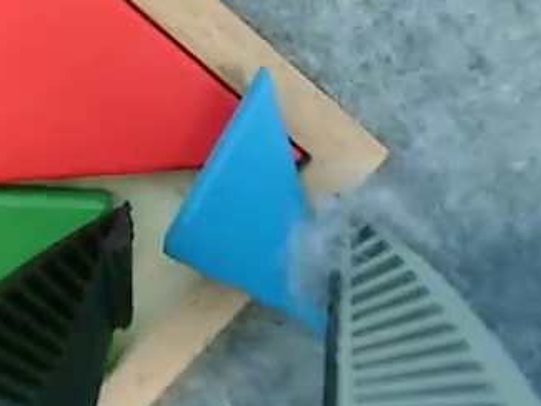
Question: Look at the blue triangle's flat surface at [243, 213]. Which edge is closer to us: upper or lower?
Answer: Upper

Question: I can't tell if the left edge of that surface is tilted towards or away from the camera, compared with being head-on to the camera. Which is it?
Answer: Towards

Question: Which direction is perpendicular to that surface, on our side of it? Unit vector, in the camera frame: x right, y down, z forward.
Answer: [0.41, 0.24, -0.88]

